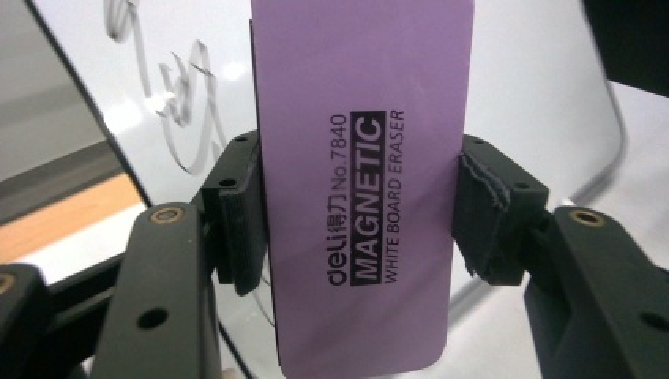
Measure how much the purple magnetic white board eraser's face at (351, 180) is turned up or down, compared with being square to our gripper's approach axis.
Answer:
up by 6°
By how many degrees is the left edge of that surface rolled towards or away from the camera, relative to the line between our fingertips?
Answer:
towards the camera by 5°
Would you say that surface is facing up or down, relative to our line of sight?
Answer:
down
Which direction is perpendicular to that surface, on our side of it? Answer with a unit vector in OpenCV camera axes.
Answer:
x=0.09, y=0.20, z=-0.98
